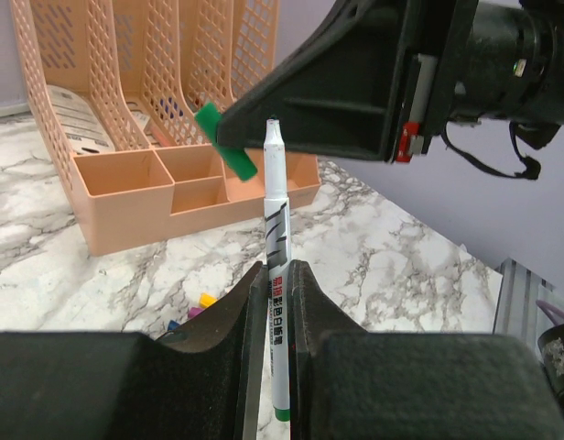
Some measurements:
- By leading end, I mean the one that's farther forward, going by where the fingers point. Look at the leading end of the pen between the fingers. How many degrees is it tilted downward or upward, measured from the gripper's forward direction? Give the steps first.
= Ends: upper 275,119; lower 281,421
Axis, lower to upper (right, down, forward): x=-0.02, y=-0.98, z=-0.17
Fingers: x=0.02, y=-0.76, z=0.65
Result: 51 degrees upward
